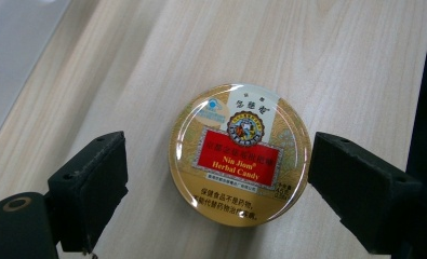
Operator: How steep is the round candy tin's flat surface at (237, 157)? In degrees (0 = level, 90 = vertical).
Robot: 0 deg.
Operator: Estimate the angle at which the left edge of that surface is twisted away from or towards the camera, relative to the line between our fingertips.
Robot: 1 deg away from the camera.
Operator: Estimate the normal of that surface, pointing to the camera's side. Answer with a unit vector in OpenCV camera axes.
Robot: x=0.05, y=-0.19, z=-0.98
